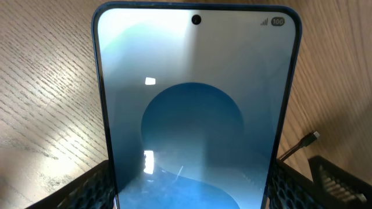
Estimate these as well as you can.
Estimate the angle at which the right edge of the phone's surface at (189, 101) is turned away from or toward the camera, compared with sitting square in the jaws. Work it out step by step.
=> Normal (right, down, forward): x=-0.03, y=0.32, z=-0.95
Line between the fingertips: x=1.00, y=0.01, z=-0.01
Result: toward by 1°
